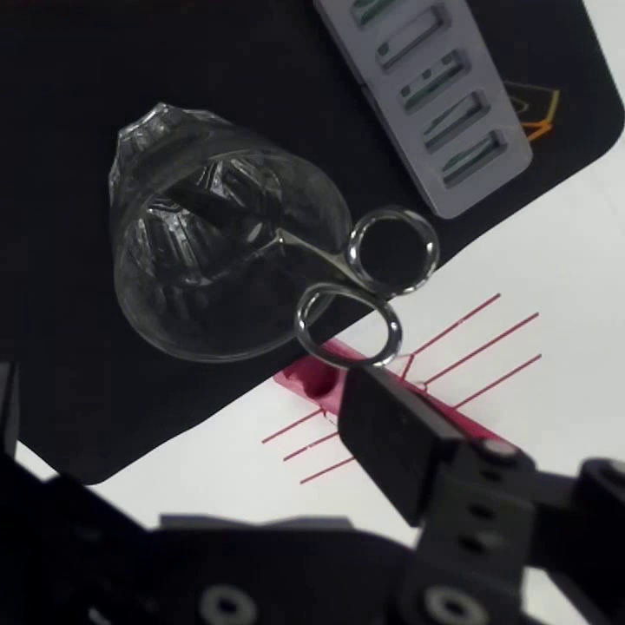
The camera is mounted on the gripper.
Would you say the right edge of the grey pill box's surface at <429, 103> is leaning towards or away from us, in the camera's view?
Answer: away
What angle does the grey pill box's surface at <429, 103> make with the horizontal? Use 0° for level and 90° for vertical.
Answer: 2°
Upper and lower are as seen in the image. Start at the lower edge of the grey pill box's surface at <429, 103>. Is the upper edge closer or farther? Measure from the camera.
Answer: closer
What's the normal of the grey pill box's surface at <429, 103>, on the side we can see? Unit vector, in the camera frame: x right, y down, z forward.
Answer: (0.35, 0.49, -0.80)
